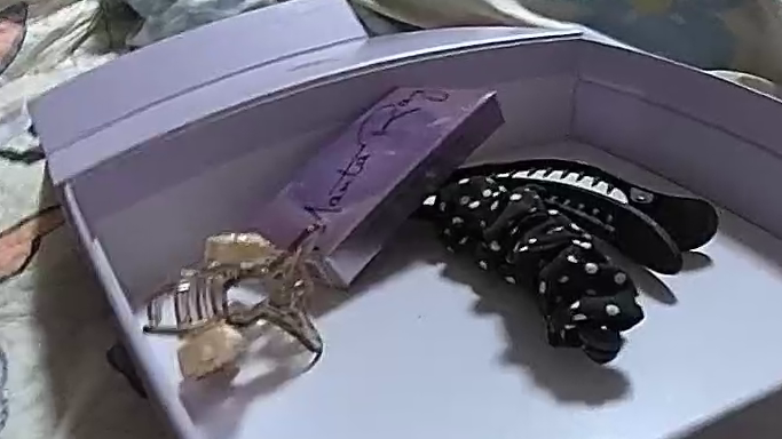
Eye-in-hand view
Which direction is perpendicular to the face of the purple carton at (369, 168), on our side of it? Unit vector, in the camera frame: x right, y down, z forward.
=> x=-0.38, y=-0.72, z=-0.58
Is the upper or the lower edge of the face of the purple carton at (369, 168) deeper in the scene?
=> Upper.
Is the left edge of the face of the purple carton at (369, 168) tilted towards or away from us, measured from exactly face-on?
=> Away.
